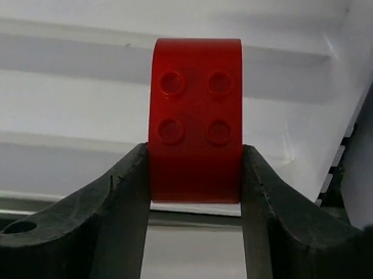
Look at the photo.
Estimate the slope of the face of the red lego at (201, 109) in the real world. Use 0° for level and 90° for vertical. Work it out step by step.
Normal (right, down, forward): x=-0.05, y=-0.15, z=-0.99
Up: x=-0.03, y=0.65, z=-0.76
Result: 50°.
